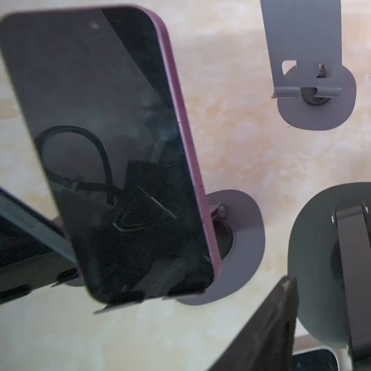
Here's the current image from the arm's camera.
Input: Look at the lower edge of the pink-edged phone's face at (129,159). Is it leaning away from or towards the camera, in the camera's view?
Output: away from the camera
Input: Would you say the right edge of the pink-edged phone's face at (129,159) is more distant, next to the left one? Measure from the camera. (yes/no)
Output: no
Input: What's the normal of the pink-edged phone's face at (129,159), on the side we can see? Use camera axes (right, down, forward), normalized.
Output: x=-0.46, y=0.35, z=-0.81
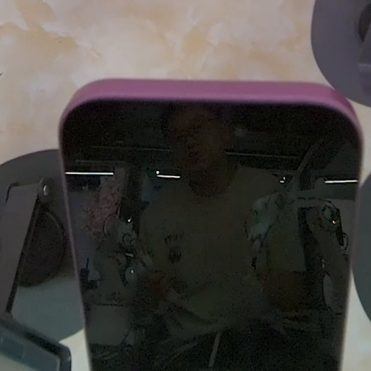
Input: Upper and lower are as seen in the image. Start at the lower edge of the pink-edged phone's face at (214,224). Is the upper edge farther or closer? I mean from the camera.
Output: closer
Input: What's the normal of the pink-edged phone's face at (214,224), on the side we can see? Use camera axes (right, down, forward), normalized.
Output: x=-0.10, y=0.66, z=-0.75
